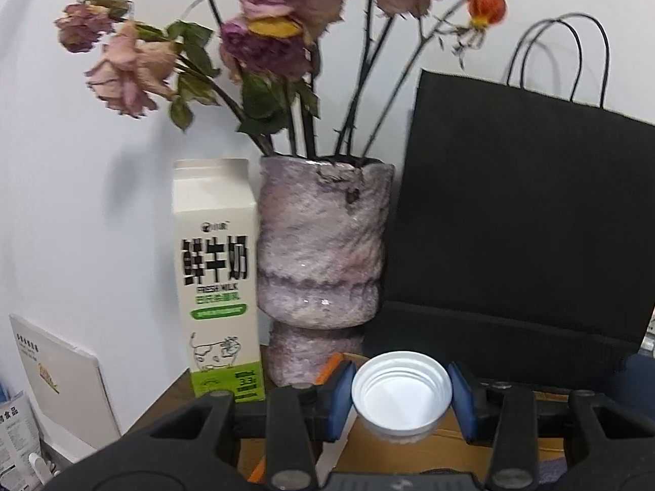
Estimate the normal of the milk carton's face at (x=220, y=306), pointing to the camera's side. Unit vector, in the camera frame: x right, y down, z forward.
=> [0.36, 0.26, -0.90]
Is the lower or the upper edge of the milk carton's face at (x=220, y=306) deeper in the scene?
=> The lower edge.
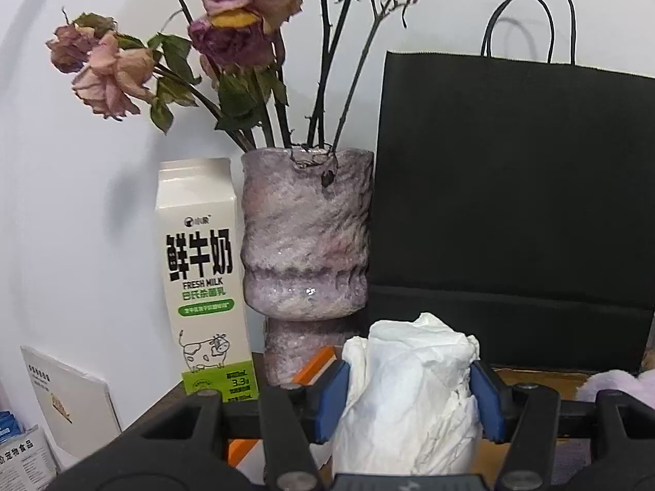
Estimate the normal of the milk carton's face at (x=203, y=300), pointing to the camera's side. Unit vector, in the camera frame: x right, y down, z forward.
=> [0.32, 0.16, -0.93]
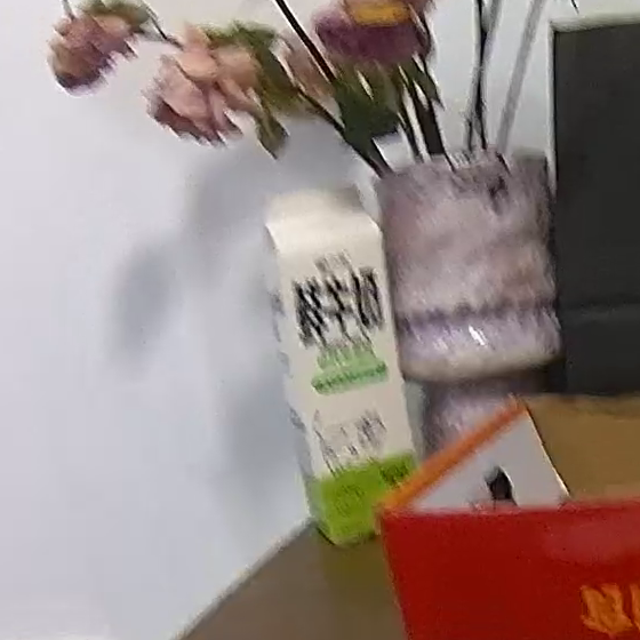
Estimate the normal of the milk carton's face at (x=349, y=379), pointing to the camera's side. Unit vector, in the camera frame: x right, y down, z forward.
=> [0.18, -0.01, -0.98]
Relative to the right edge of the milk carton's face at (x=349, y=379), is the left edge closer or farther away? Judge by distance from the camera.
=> Closer.
